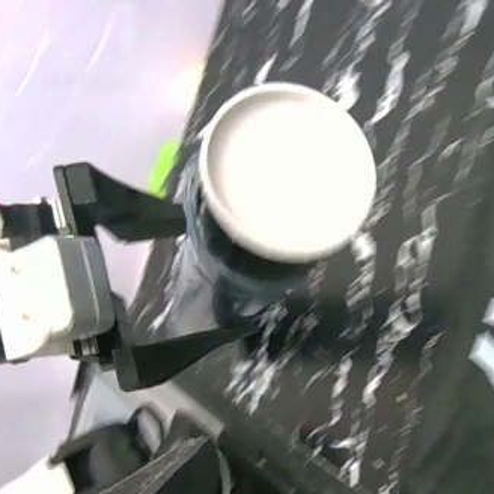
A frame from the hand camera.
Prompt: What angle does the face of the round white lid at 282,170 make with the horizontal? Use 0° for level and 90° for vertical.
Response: 55 deg

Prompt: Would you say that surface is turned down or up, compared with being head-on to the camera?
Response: up

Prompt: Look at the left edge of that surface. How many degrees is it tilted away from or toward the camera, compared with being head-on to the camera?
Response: 6 deg toward

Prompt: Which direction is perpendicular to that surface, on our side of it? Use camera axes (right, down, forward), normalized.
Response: [0.05, -0.16, -0.99]

